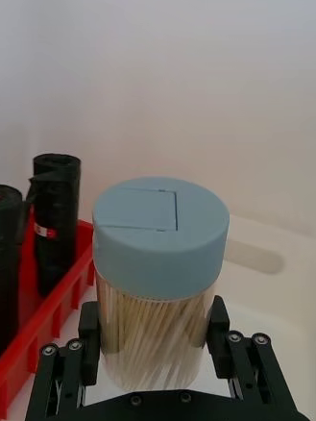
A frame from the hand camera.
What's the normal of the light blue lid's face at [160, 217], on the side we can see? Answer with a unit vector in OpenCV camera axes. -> [0.06, -0.82, -0.58]
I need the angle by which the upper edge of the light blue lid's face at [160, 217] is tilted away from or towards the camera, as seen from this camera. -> away from the camera by 54 deg
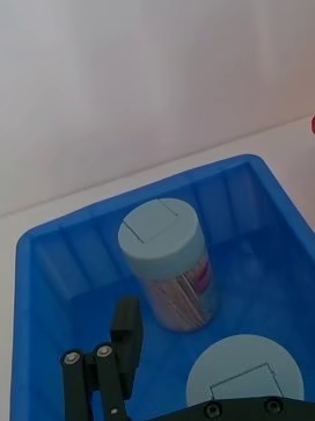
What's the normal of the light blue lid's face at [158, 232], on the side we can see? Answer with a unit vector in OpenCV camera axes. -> [-0.21, -0.70, -0.68]
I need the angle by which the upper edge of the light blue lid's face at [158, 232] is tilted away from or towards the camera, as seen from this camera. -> away from the camera by 43 deg
